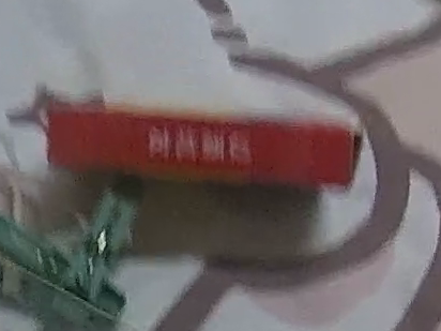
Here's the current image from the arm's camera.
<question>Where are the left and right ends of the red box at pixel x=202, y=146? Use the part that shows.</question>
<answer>x=43, y=136 and x=360, y=163</answer>
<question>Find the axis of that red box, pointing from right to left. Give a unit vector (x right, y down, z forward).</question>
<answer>x=-1.00, y=-0.08, z=0.00</answer>
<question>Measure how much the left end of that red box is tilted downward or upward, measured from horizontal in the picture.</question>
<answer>Upward by 5°</answer>
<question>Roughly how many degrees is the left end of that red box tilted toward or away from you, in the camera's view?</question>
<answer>Away from me by 1°</answer>
